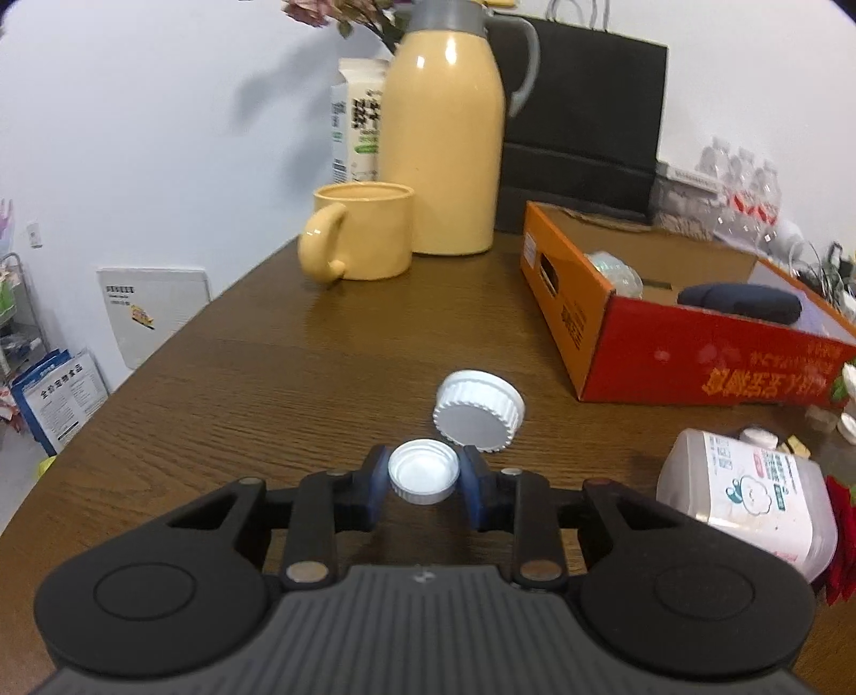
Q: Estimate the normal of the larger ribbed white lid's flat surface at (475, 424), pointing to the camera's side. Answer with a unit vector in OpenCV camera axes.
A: (-0.35, 0.60, -0.72)
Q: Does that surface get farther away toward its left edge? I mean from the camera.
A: yes
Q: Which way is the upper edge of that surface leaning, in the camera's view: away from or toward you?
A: toward
